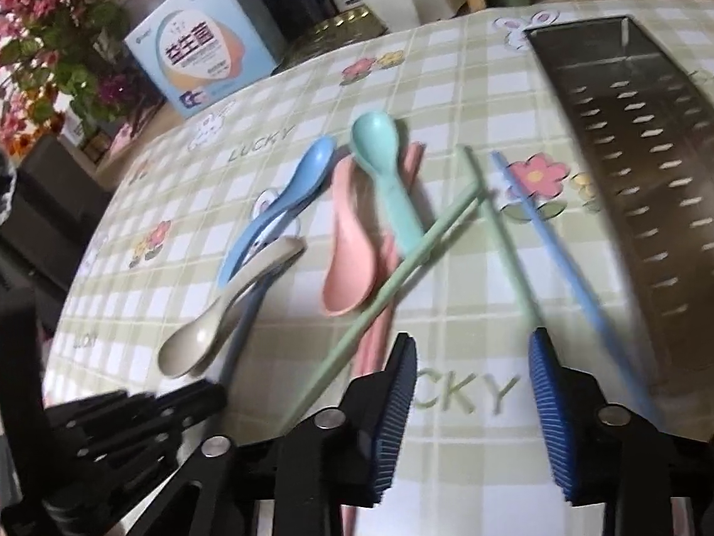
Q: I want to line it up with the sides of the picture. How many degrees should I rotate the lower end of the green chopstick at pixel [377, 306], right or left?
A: turn it 38 degrees right
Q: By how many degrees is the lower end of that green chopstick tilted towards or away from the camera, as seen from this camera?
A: 0 degrees
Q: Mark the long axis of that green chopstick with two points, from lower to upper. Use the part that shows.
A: [281, 432] and [478, 181]
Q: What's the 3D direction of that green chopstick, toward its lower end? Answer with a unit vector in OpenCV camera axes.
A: x=-0.64, y=0.77, z=-0.04
